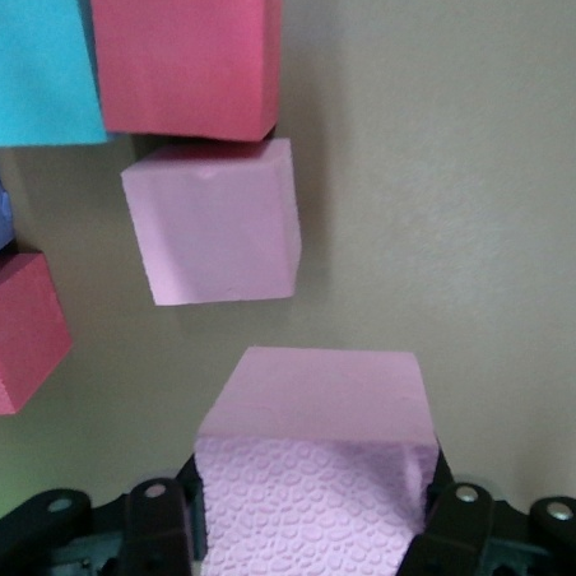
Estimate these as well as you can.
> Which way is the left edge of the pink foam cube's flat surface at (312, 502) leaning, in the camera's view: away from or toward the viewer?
away
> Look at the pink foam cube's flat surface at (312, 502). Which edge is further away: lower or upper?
lower
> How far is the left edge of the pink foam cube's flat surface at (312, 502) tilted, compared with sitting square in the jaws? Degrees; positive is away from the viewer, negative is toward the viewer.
2
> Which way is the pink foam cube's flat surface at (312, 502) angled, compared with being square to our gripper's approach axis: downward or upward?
down
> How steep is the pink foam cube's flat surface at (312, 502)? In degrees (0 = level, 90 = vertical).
12 deg
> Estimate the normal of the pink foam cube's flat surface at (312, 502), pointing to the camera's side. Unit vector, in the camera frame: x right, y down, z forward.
[-0.17, 0.26, -0.95]
